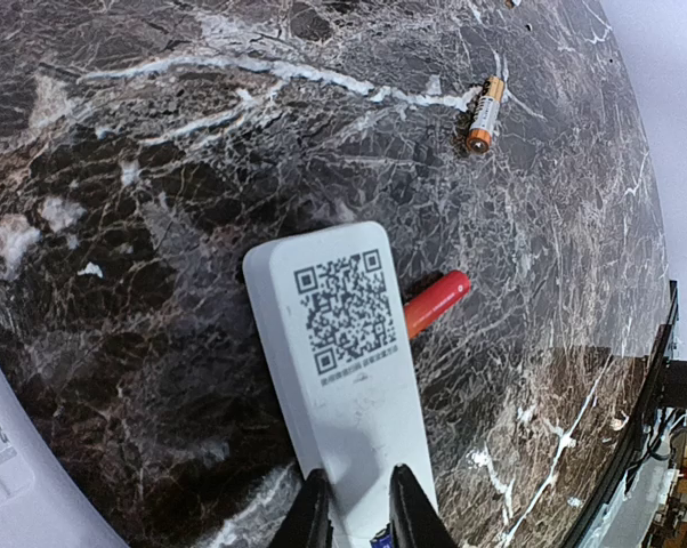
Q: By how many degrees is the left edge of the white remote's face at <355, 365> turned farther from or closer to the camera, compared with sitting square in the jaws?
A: 35 degrees closer
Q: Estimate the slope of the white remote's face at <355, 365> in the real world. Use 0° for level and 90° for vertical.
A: 1 degree
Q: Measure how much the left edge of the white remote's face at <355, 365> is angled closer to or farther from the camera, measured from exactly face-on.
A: 35 degrees closer
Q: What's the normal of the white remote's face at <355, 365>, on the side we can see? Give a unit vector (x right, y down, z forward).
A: x=0.54, y=-0.03, z=-0.84
